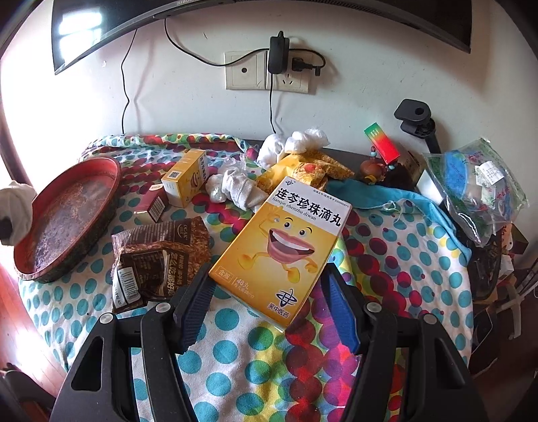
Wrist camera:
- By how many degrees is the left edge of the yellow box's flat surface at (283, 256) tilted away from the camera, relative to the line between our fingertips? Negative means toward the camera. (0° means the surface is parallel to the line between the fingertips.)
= 1
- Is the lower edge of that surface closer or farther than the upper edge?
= closer
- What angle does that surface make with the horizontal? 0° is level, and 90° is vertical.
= 10°
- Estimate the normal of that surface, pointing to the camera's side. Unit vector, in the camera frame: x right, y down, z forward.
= (-0.02, -0.57, -0.82)
